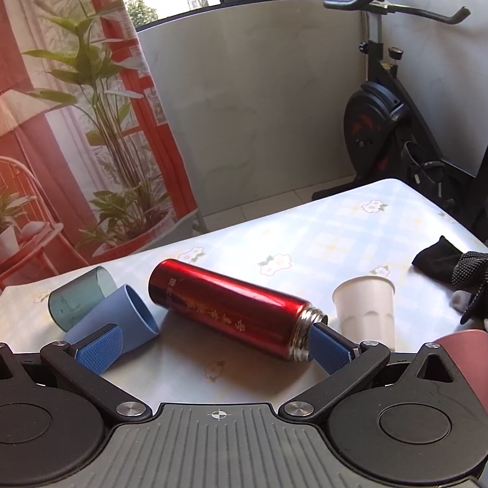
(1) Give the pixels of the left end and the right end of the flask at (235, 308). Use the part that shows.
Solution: (152, 272) and (319, 342)
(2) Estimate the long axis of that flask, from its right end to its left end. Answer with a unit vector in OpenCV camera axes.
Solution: x=-0.82, y=-0.22, z=0.52
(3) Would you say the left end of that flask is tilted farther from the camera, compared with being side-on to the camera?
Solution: Yes.
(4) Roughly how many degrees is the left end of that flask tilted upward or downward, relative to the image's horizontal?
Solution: 23° up.
